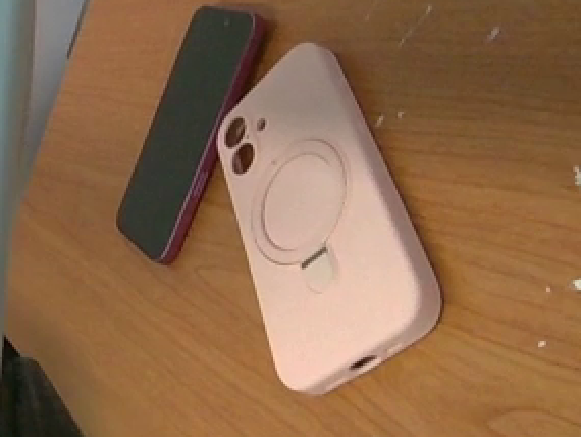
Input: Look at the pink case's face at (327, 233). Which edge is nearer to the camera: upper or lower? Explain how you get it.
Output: Normal (right, down, forward): (-0.73, -0.26, -0.63)
Result: Lower
